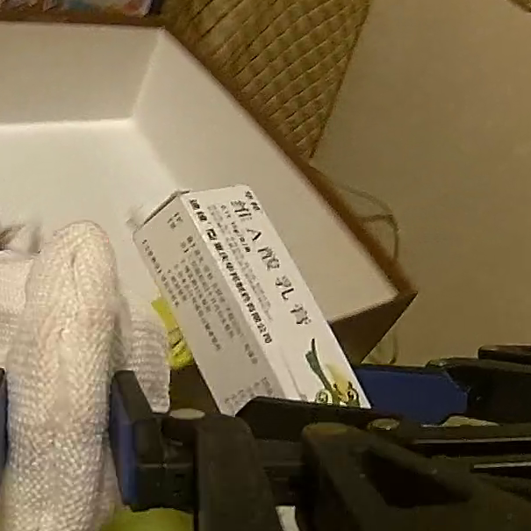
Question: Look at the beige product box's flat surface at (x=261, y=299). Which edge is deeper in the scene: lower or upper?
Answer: the upper edge

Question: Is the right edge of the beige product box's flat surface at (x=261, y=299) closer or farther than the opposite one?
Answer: farther

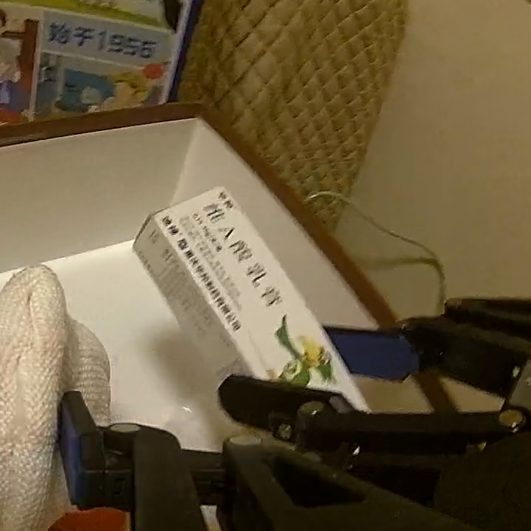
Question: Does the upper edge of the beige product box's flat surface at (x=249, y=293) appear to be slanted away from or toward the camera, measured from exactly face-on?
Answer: away from the camera

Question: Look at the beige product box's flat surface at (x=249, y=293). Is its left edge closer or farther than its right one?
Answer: closer

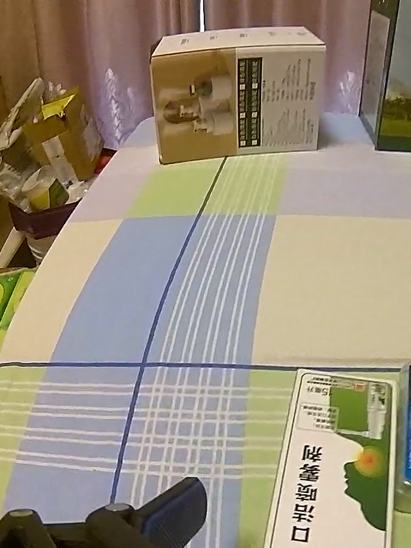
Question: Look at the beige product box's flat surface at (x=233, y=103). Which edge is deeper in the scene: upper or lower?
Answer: the lower edge

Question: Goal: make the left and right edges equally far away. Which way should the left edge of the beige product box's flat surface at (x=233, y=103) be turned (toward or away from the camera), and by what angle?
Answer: turn it 4 deg away from the camera

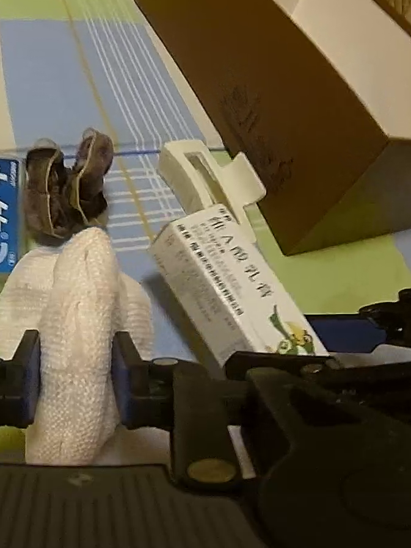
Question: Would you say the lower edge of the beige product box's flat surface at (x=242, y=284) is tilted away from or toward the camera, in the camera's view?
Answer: toward the camera

